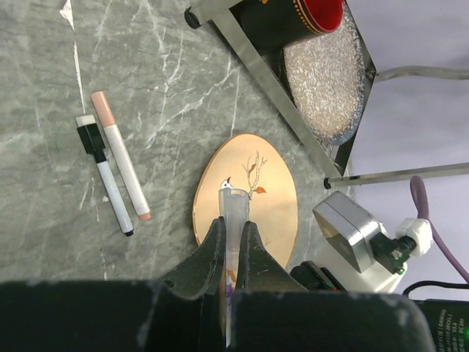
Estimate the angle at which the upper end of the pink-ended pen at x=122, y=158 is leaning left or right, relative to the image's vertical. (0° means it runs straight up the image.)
left by 22°
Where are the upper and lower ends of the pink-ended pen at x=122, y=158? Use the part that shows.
x=96, y=92 and x=146, y=219
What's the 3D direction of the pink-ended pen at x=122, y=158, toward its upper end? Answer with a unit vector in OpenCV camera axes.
(-0.29, -0.94, -0.18)
